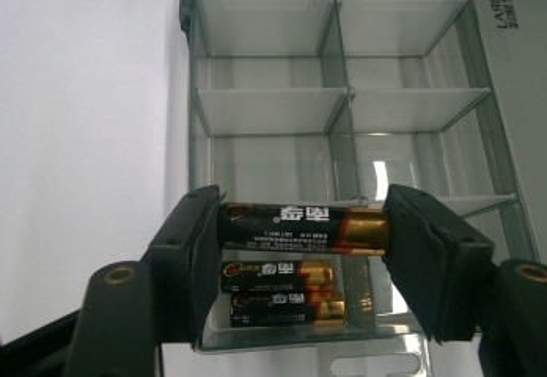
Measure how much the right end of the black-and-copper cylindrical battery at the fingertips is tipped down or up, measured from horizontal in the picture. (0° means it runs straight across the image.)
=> 2 degrees down
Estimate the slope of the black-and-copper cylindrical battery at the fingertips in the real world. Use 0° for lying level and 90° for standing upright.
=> 4 degrees
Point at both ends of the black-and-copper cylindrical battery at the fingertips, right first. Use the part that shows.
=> (389, 233) and (218, 227)
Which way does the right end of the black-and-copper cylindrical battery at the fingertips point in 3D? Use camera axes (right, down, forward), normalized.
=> x=1.00, y=0.03, z=-0.02
